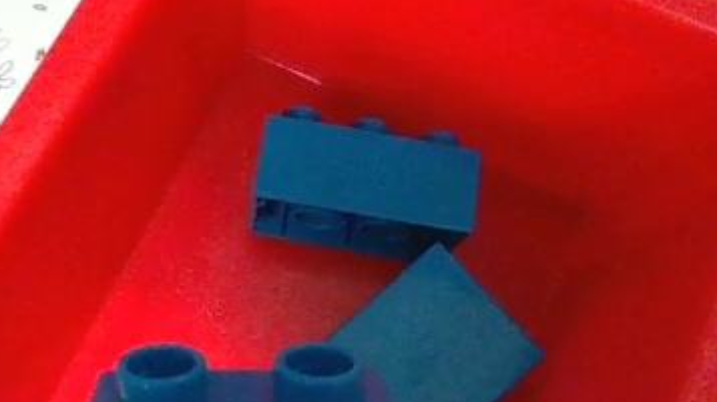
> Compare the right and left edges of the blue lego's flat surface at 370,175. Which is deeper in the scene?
The right edge
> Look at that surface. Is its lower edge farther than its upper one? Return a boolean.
False
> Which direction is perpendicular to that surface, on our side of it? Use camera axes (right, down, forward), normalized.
x=0.13, y=-0.26, z=-0.96
